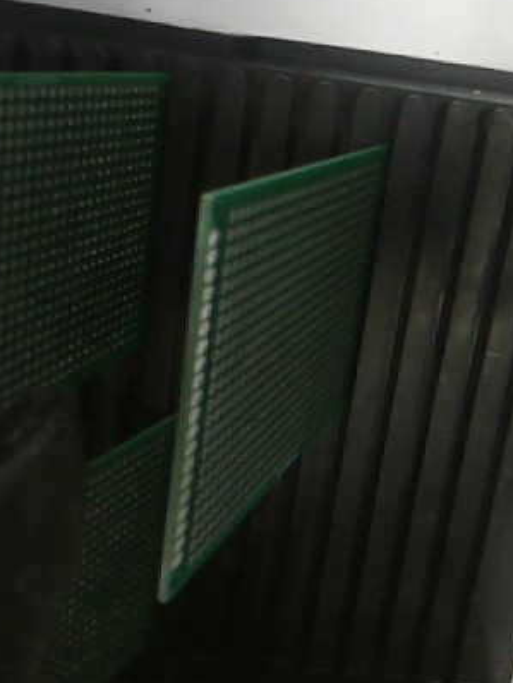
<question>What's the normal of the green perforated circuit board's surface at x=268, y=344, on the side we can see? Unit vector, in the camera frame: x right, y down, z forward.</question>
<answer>[0.90, 0.25, -0.35]</answer>
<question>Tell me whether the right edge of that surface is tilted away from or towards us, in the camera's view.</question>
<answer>Away</answer>
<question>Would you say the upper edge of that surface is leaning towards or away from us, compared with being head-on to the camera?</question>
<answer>Towards</answer>
